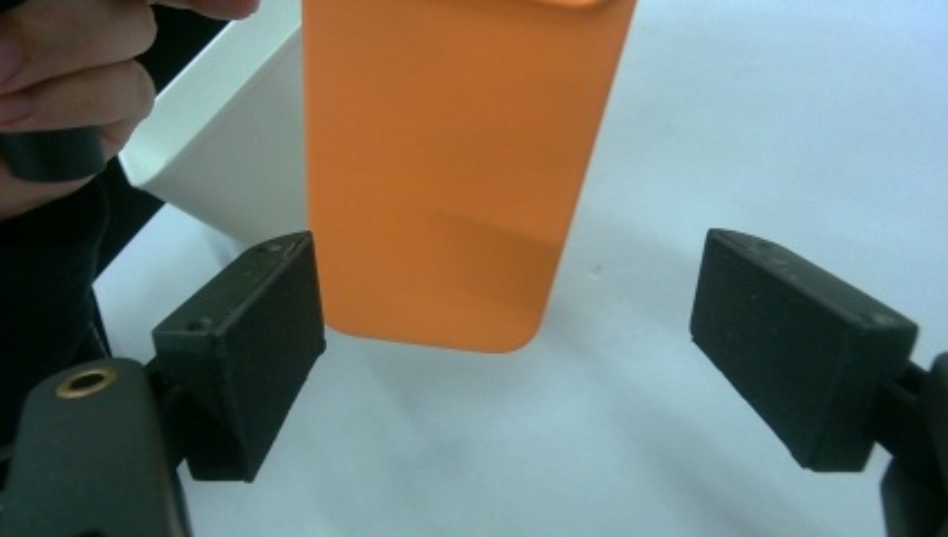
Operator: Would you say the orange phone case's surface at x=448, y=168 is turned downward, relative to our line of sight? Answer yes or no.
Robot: yes
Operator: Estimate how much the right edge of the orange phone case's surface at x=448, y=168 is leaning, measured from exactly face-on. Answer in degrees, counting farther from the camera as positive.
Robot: -6
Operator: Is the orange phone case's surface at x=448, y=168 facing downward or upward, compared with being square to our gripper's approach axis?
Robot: down
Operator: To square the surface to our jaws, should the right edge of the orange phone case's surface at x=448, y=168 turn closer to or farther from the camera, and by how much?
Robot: turn it 3 degrees farther from the camera
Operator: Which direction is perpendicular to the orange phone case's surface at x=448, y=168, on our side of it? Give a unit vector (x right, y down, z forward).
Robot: [-0.05, 0.54, -0.84]
